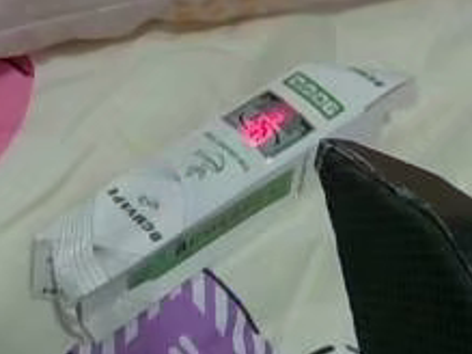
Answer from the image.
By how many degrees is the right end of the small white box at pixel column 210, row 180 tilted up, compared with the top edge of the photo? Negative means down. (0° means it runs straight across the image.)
35
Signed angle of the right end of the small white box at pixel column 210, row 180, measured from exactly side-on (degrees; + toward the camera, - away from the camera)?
-27
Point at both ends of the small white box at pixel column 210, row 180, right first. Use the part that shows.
column 388, row 55 and column 40, row 300
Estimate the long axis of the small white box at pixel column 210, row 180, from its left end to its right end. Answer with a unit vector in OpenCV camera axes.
(0.72, -0.53, 0.45)
